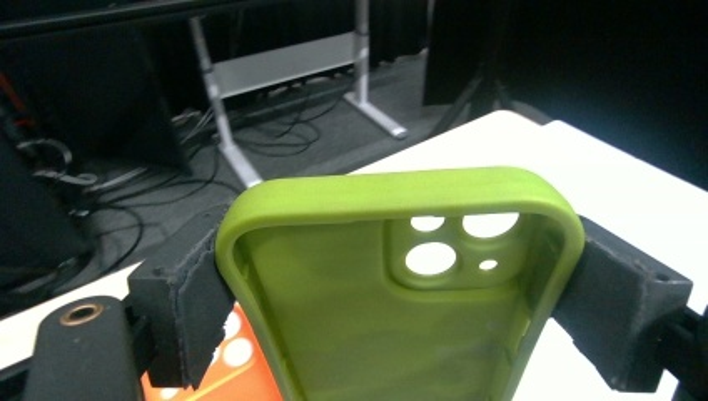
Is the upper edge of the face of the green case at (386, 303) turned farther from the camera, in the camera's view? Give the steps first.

Normal (right, down, forward): (0.01, 0.56, -0.83)
Result: No

